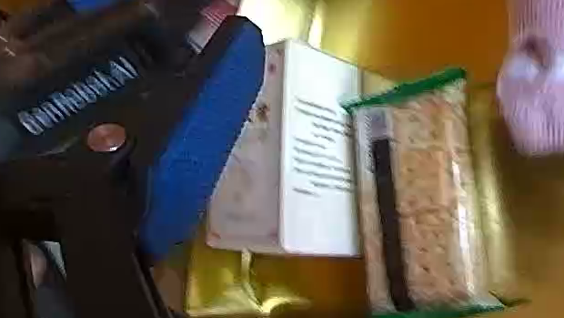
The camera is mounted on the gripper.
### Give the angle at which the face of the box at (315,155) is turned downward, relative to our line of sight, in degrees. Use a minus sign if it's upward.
-9

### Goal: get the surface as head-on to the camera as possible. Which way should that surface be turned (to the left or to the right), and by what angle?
Turn it left by 43°

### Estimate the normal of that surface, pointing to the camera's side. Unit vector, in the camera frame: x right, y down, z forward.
(0.64, -0.10, -0.76)

